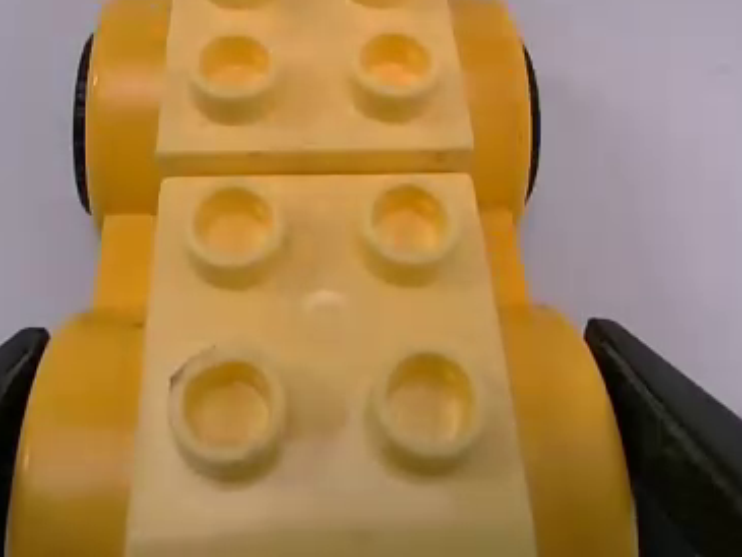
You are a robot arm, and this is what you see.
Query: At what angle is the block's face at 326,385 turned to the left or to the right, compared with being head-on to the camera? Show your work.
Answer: Normal (right, down, forward): x=0.08, y=-0.40, z=-0.91
Result: 2 degrees to the right.
